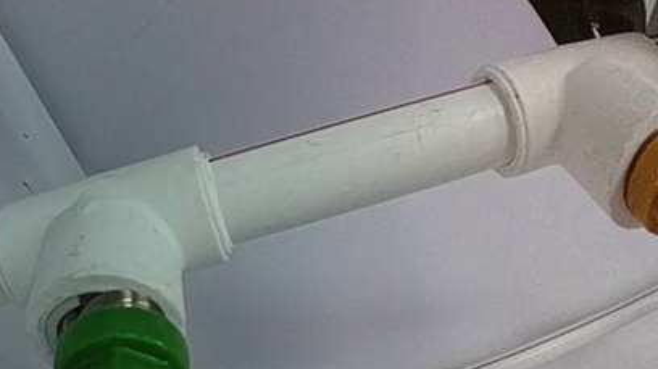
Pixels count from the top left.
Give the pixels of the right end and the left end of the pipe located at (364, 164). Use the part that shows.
(507, 118) and (221, 210)
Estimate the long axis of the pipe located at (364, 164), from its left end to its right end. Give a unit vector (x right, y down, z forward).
x=0.94, y=-0.30, z=0.15
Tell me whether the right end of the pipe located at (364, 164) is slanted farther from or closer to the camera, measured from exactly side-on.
farther
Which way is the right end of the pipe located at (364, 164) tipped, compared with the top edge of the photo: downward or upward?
up
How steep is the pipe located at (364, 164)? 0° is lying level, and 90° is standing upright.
87 degrees
